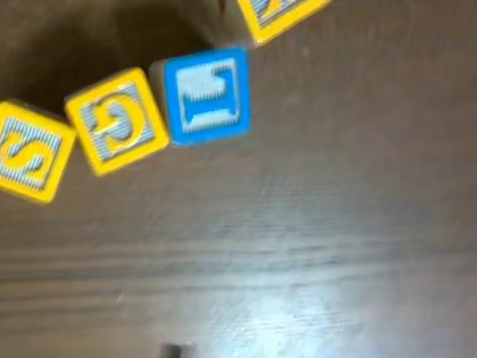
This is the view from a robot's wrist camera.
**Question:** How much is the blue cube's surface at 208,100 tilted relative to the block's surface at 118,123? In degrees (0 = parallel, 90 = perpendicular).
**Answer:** 1 degree

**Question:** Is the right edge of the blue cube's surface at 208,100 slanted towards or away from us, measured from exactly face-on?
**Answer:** away

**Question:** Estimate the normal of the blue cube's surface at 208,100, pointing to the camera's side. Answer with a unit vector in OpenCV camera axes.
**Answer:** (0.38, 0.24, -0.89)

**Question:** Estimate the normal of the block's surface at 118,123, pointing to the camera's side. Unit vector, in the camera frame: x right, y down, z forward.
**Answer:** (0.37, 0.25, -0.90)

